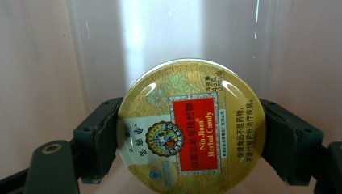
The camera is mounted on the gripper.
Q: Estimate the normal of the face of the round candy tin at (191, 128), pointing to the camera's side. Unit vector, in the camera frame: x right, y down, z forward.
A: x=-0.03, y=0.23, z=-0.97
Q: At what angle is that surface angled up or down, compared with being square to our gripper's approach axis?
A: Up by 5 degrees.
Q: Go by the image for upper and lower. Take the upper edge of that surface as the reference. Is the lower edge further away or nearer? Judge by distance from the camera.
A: Further away.
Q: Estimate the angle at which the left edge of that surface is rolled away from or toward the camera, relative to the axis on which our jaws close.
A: Away by 2 degrees.
